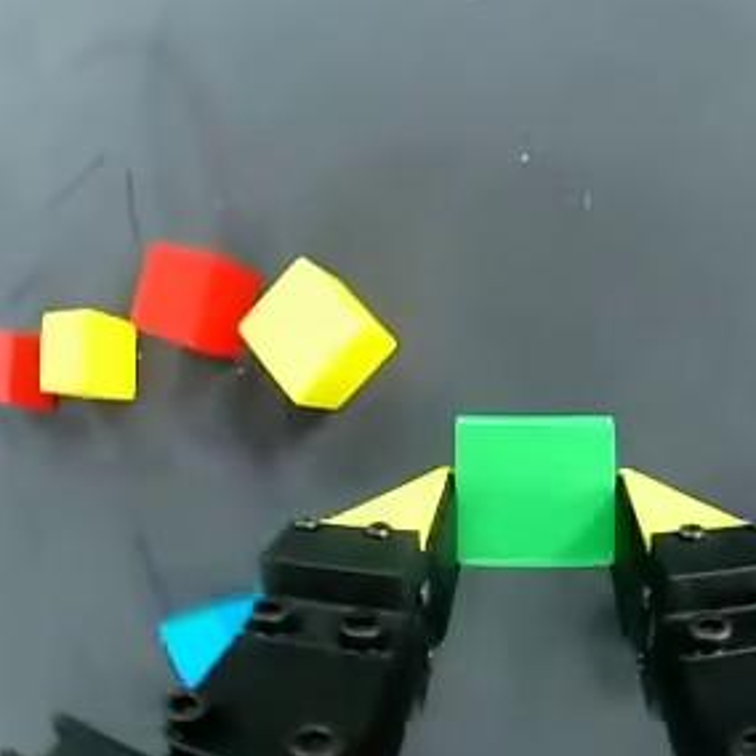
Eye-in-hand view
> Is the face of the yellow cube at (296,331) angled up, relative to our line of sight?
yep
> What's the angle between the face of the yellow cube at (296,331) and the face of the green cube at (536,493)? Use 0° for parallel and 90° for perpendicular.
13°
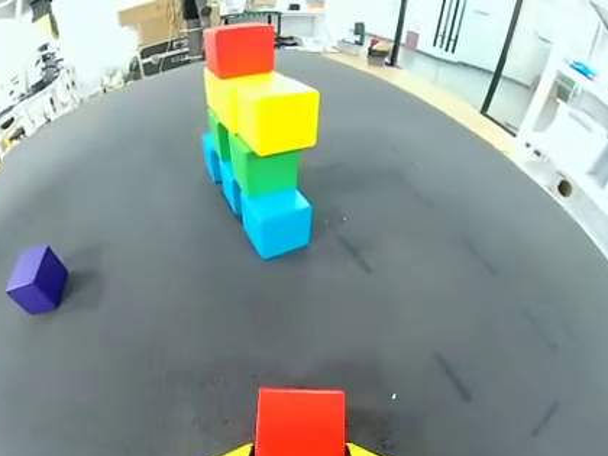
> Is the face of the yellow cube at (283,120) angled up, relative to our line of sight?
nope
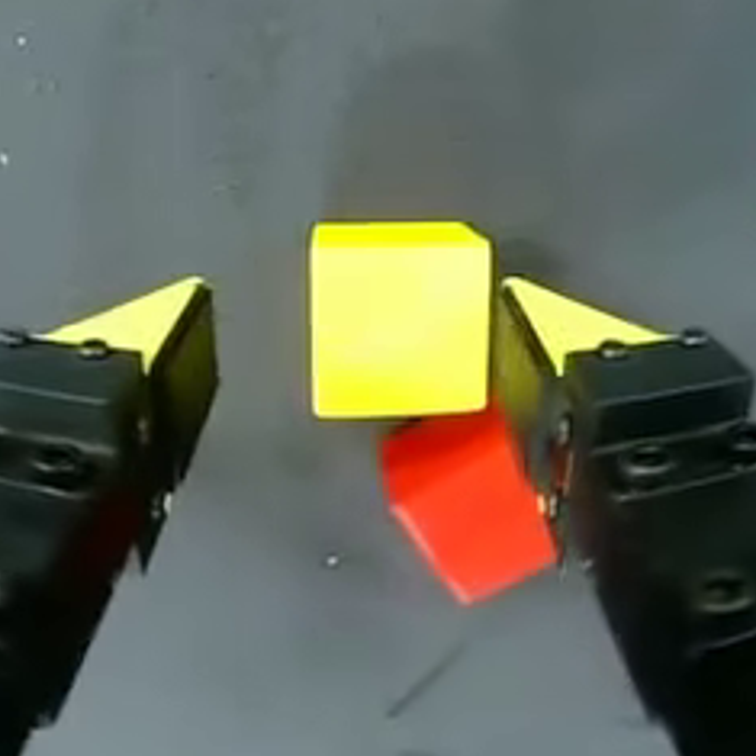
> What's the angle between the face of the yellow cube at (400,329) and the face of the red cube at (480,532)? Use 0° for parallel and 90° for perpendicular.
1°
